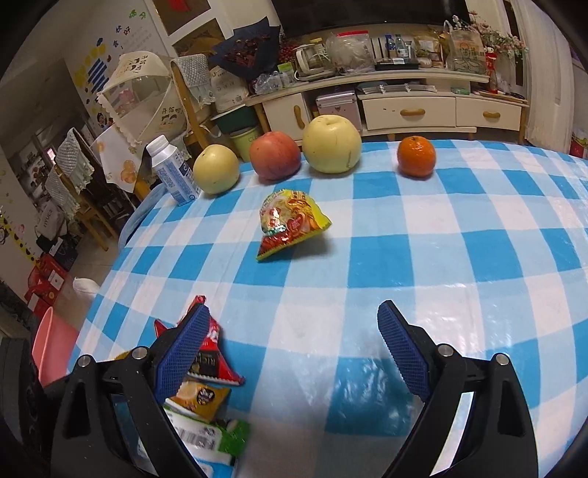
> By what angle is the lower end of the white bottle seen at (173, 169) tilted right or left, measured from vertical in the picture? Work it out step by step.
Ends: lower (191, 201); upper (157, 137)
Result: 28° right
